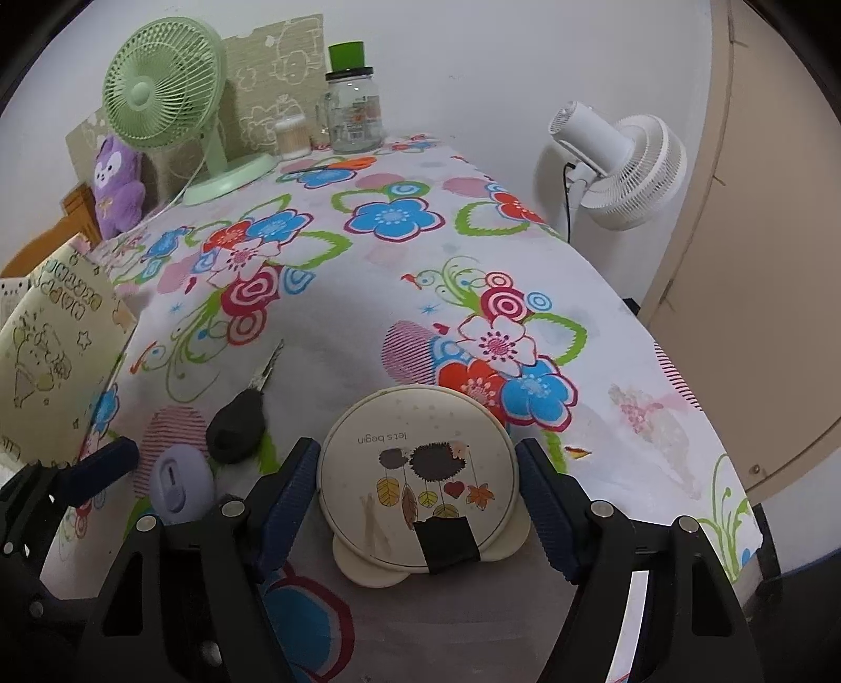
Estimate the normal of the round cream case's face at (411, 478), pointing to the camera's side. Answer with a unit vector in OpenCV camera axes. [-0.02, -0.65, -0.76]
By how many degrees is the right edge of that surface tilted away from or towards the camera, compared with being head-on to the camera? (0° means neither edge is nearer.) 3° towards
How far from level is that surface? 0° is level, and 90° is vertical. 2°
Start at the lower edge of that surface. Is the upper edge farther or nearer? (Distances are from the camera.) farther
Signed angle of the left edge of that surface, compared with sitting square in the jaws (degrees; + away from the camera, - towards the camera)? 2
